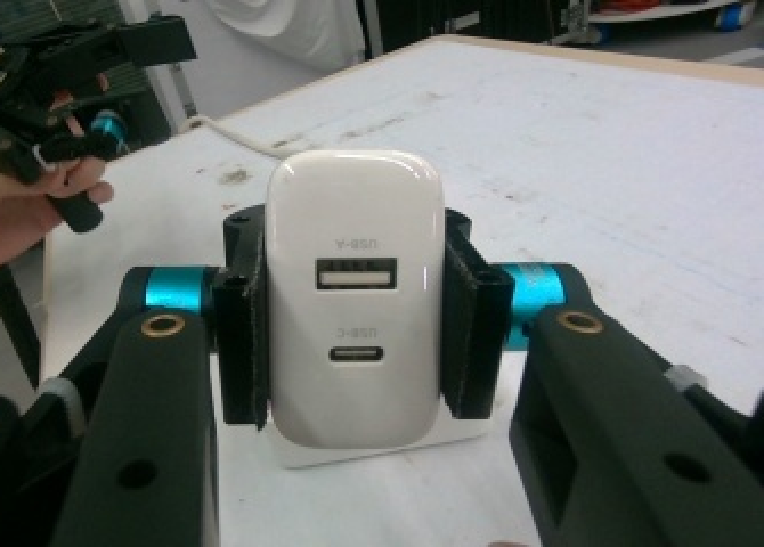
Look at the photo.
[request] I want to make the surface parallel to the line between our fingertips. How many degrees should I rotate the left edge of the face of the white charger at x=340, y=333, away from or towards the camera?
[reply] turn it 4° towards the camera
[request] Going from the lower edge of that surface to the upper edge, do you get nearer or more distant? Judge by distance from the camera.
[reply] nearer
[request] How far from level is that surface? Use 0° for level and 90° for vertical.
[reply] 61°
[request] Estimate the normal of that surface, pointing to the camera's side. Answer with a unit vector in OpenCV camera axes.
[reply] x=0.08, y=0.13, z=-0.99
